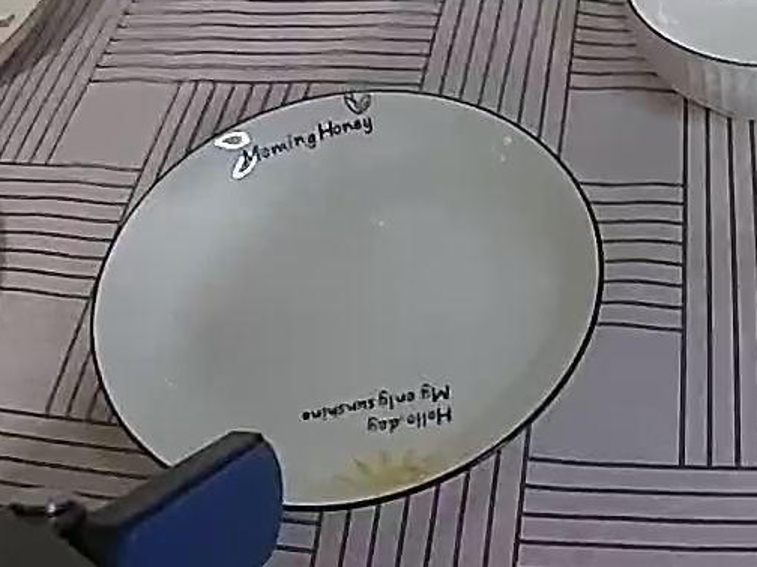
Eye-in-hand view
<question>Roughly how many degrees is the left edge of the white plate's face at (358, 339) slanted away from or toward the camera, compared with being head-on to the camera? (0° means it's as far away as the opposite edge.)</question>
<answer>14° away</answer>
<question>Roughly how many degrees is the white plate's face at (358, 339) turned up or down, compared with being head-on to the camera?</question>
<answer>37° up</answer>
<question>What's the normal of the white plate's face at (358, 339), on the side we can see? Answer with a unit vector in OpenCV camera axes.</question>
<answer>x=-0.18, y=-0.63, z=-0.76</answer>
